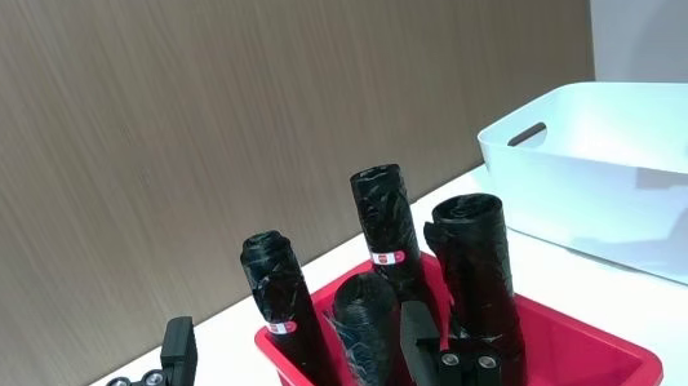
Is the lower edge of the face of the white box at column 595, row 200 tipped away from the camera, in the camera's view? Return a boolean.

True

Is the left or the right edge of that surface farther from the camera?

The left edge

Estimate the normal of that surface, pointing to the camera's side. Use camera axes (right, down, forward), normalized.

x=-0.77, y=0.48, z=-0.42

